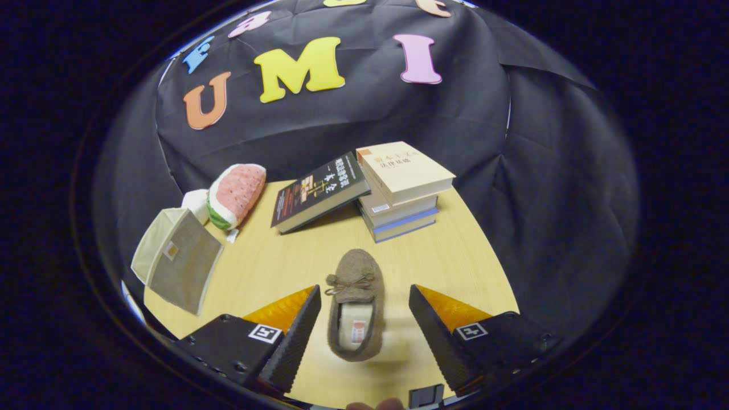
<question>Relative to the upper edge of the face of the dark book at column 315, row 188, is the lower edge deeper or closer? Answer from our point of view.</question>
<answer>closer</answer>
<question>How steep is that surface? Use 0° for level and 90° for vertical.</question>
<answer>23°</answer>
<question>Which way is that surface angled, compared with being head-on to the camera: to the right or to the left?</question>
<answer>left</answer>
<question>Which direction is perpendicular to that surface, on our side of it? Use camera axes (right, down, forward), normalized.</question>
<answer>x=-0.41, y=-0.59, z=-0.69</answer>
